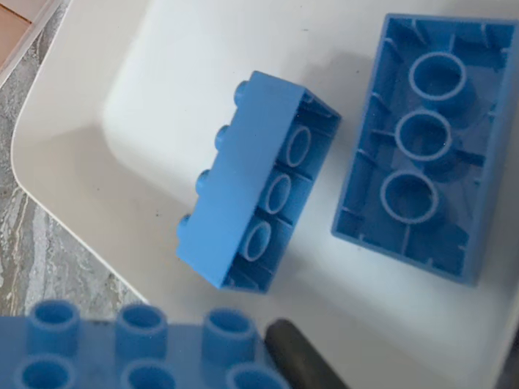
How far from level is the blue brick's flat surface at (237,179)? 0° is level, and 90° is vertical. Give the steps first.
Normal (right, down, forward): (-0.45, -0.15, -0.88)
Up: (-0.45, -0.17, -0.88)
Result: 1°
